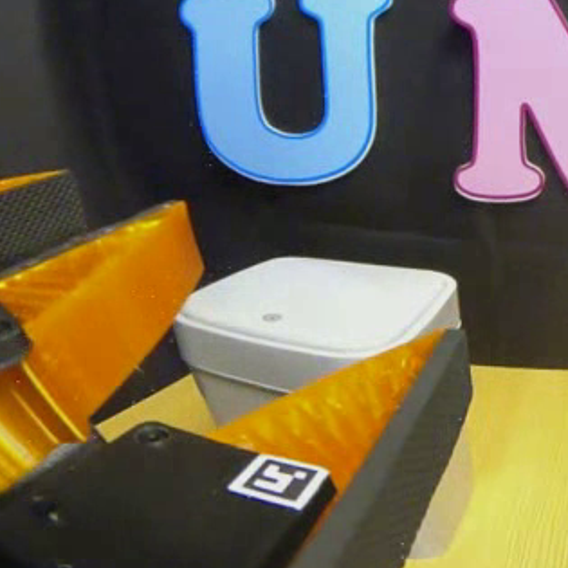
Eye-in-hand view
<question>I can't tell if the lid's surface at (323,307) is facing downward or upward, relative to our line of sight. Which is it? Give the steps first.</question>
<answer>Normal (right, down, forward): x=-0.11, y=-0.93, z=-0.35
Result: Upward</answer>
